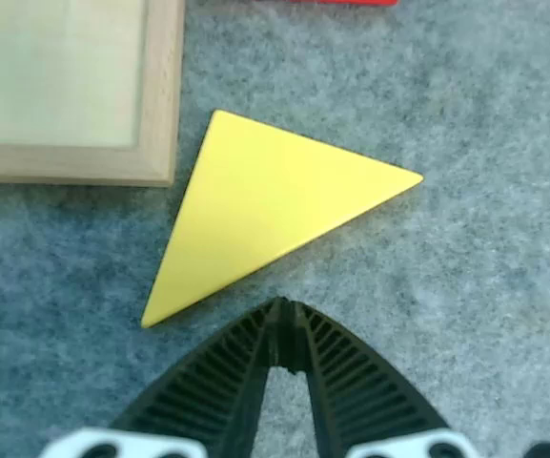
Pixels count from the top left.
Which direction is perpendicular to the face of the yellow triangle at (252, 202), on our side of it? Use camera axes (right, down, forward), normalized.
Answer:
(-0.01, -0.14, -0.99)
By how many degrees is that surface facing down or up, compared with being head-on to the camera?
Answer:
up by 11°
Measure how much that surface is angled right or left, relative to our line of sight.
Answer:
left by 4°
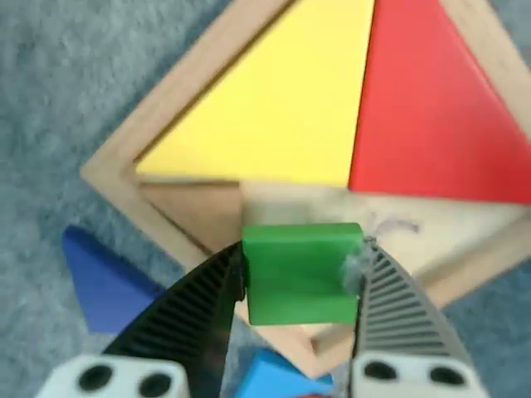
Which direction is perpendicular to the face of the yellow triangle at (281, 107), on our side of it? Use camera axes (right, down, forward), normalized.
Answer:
(-0.06, 0.38, -0.92)
